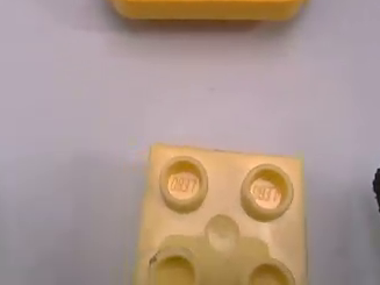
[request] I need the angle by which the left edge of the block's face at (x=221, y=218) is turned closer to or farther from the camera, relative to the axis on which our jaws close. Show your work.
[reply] Normal (right, down, forward): (0.02, -0.33, -0.95)
Line between the fingertips: (1.00, -0.01, 0.03)
Result: 0°
